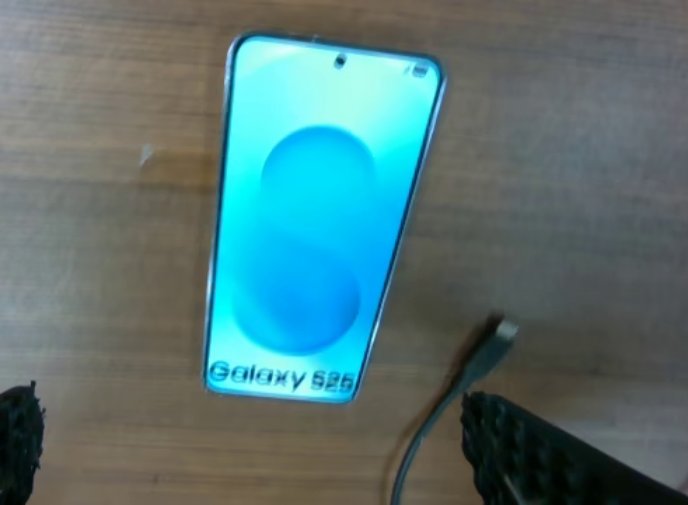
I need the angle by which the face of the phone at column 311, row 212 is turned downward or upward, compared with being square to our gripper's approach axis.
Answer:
Up by 2°
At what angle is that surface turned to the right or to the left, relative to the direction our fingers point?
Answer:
Right by 1°
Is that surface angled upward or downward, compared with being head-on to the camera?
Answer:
Down
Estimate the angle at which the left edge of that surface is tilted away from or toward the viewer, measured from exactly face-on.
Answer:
Toward by 7°
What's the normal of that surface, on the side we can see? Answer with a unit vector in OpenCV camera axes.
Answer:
x=0.18, y=0.41, z=-0.89
